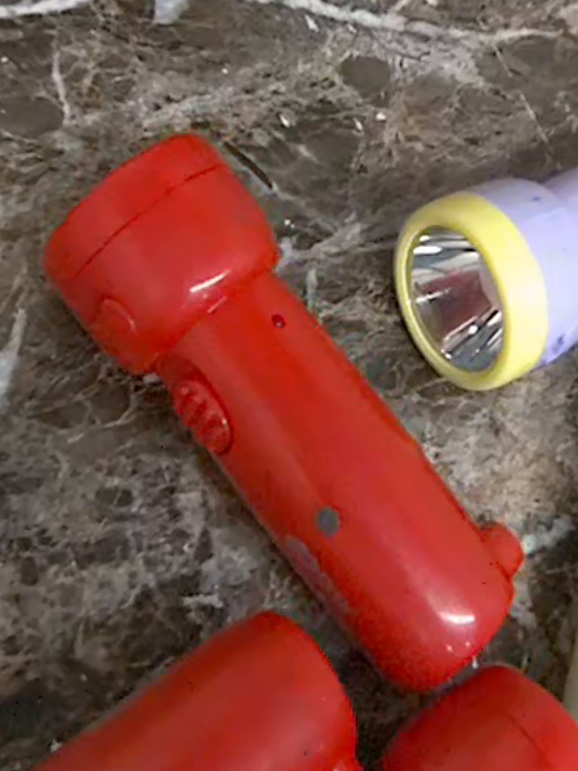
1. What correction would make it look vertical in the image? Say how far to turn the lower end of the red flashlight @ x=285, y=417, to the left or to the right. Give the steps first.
Ends: lower x=470, y=661; upper x=104, y=179
Result: turn it 37 degrees to the left
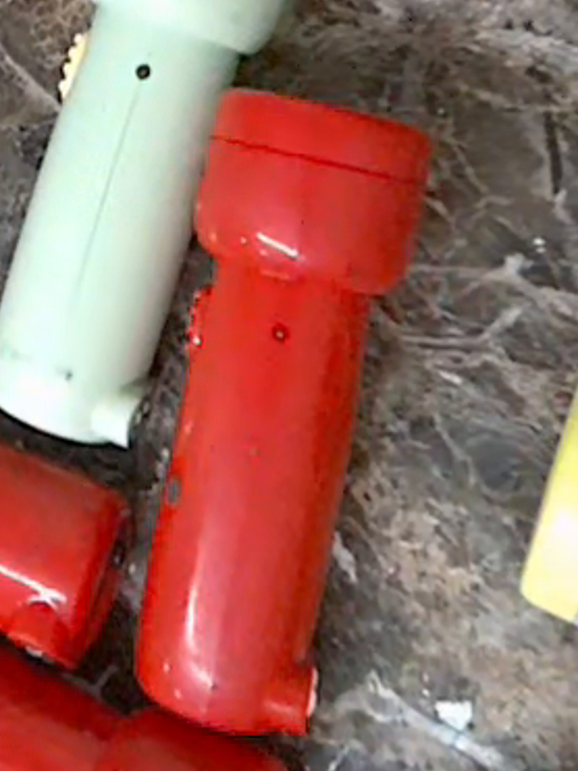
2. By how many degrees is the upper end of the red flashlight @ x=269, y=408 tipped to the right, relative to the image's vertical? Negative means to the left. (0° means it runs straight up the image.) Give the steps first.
Ends: upper x=326, y=105; lower x=209, y=727
Result: 11
